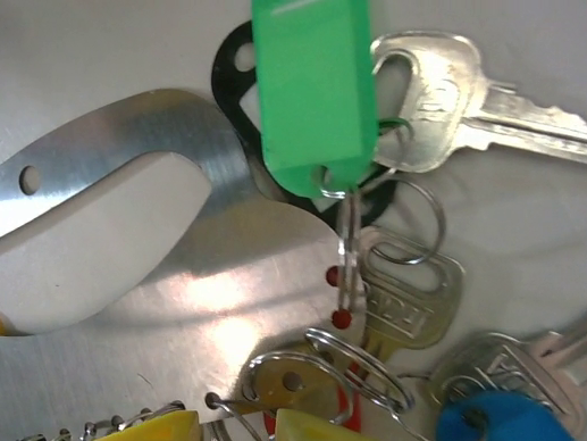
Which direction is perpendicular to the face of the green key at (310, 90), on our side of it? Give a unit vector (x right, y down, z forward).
x=-0.37, y=-0.01, z=-0.93
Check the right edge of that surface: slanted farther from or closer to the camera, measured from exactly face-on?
Closer.
